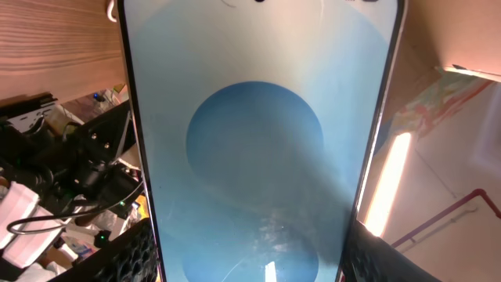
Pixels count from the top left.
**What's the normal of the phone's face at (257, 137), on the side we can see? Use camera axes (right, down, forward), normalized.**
x=-0.01, y=0.37, z=-0.93

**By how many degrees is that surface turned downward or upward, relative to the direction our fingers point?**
5 degrees upward

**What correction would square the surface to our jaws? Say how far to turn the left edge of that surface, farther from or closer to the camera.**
0 degrees

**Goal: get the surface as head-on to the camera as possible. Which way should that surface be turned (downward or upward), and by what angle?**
turn it 21 degrees upward

